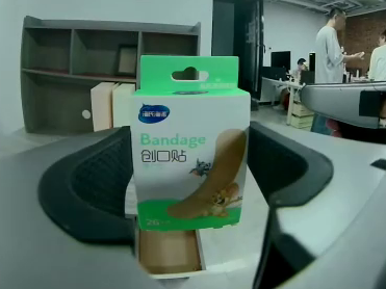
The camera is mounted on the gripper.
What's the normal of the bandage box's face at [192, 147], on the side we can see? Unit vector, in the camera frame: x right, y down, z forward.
x=0.11, y=0.40, z=-0.91
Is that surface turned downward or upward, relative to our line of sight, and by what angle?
down by 25°
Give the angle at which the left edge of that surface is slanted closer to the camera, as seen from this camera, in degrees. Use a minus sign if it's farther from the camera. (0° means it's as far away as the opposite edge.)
7
